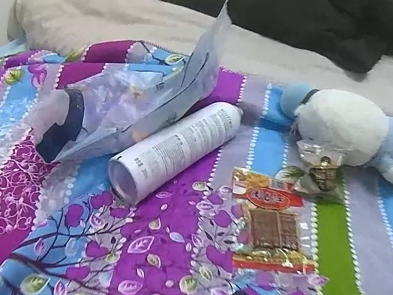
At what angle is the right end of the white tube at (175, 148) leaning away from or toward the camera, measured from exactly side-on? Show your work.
Ends: right (241, 110); left (113, 189)
Axis, left to right (right, down, forward): (0.65, -0.39, 0.65)
Result: away from the camera by 39 degrees
